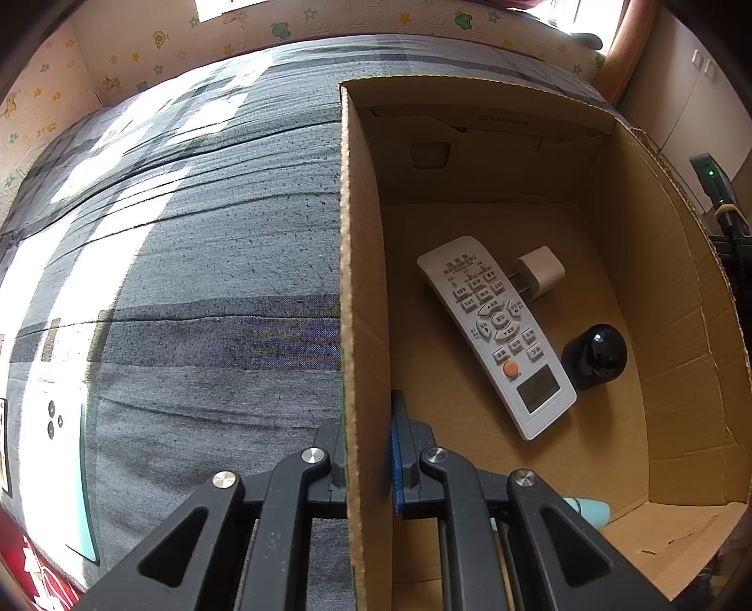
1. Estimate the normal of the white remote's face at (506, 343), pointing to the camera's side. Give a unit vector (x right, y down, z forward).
x=0.00, y=-0.34, z=-0.94
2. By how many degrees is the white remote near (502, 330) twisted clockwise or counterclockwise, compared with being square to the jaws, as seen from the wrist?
Counterclockwise by 34 degrees.
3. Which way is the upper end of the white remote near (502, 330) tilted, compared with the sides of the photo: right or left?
Left.
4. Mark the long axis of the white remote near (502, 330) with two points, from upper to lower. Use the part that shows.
(440, 241) and (555, 424)
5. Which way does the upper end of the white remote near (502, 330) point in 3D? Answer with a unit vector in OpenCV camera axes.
x=-0.50, y=-0.81, z=0.29
